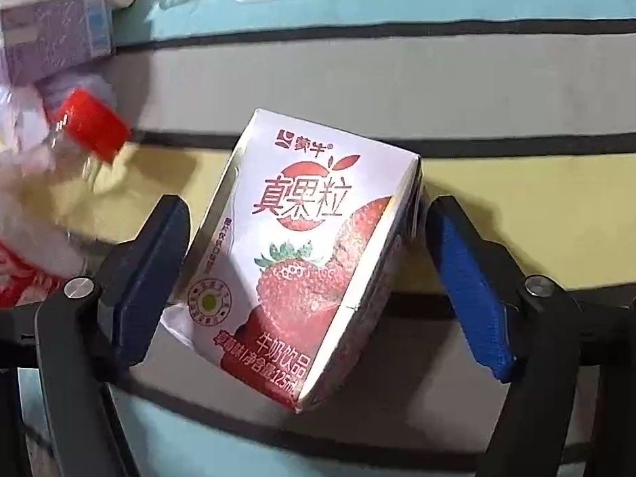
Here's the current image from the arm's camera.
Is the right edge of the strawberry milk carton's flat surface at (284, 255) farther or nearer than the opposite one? nearer
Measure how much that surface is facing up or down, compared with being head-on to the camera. 8° up
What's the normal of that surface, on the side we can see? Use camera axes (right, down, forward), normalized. (-0.26, -0.17, -0.95)
